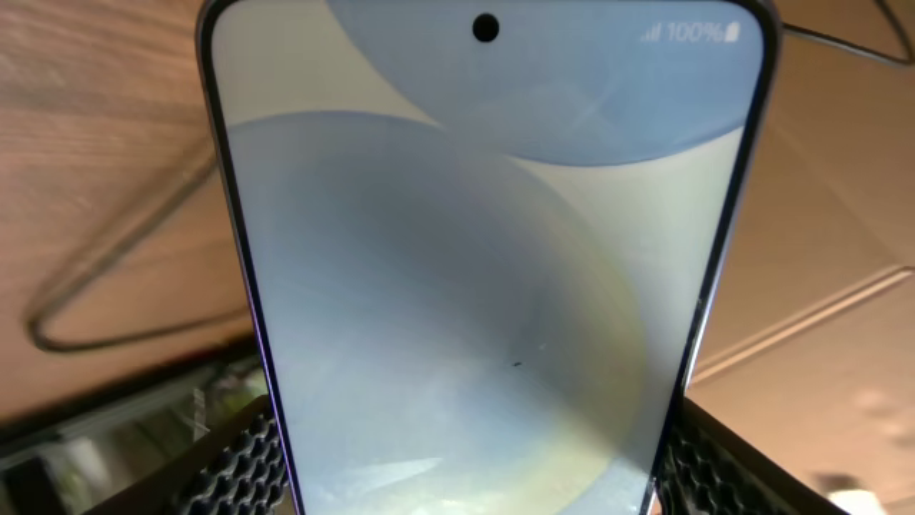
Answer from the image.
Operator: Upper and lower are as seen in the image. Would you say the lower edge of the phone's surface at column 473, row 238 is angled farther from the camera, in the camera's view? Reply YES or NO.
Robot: YES
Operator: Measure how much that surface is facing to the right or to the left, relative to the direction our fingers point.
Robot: 1 degree left
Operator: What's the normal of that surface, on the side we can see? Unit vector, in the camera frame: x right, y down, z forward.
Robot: [-0.03, 0.43, -0.90]
